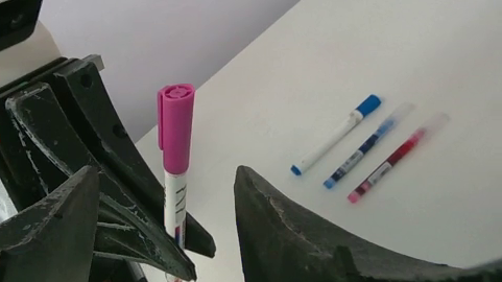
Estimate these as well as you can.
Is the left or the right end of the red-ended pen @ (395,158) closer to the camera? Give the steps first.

Ends: left (350,201); right (443,112)
Axis, right to left (right, down, forward): x=-0.73, y=0.64, z=-0.25
Result: The left end

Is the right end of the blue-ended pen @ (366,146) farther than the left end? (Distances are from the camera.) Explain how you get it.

Ends: right (410,103); left (326,186)
Axis, left to right (right, down, forward): x=0.71, y=-0.65, z=0.28
Result: Yes

